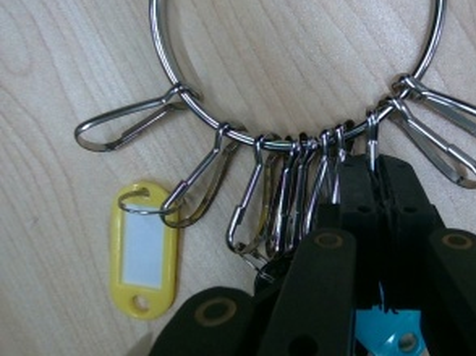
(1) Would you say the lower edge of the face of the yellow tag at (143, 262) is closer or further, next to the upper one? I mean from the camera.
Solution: Further
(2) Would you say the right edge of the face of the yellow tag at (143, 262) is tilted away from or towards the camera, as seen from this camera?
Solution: Towards the camera
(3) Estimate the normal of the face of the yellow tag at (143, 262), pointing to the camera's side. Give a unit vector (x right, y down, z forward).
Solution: [-0.29, 0.19, -0.94]
